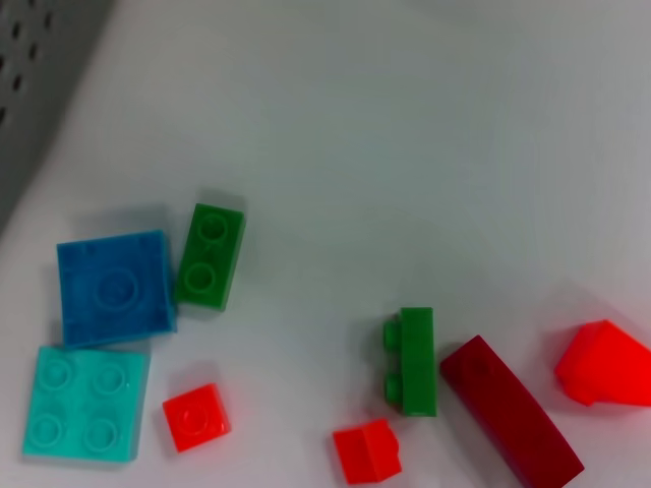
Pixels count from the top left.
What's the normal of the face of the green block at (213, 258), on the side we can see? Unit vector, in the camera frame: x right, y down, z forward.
(0.01, -0.24, -0.97)

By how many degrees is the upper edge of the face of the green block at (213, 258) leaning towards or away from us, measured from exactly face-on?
13 deg away

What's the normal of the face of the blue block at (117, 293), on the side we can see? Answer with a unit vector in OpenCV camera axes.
(0.01, -0.19, -0.98)

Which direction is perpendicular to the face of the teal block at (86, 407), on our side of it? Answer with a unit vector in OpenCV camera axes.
(0.01, -0.21, -0.98)

